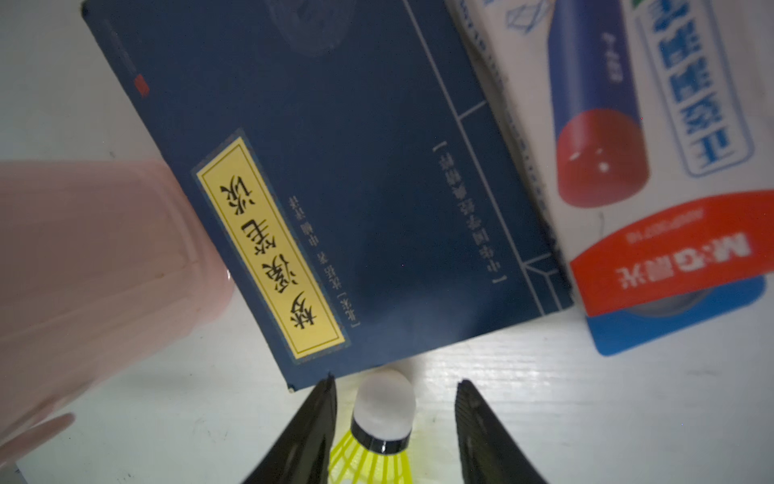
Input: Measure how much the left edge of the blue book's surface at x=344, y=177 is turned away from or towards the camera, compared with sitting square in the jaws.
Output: Away from the camera by 17°.
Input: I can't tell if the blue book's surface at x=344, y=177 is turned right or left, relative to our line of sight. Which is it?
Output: Left.
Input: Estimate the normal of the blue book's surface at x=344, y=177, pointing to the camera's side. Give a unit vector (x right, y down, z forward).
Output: [-0.30, 0.27, -0.92]
